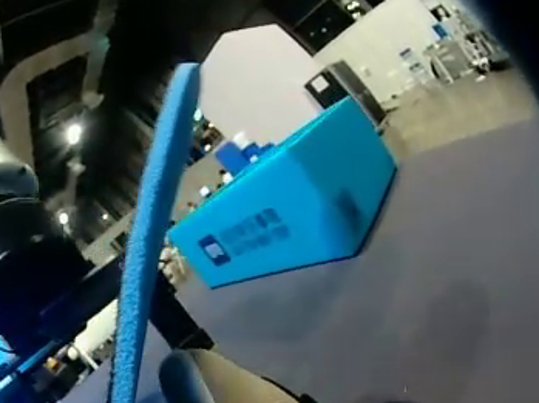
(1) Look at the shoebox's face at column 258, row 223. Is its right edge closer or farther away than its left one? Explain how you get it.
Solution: Normal (right, down, forward): [-0.50, 0.48, -0.72]
Result: closer
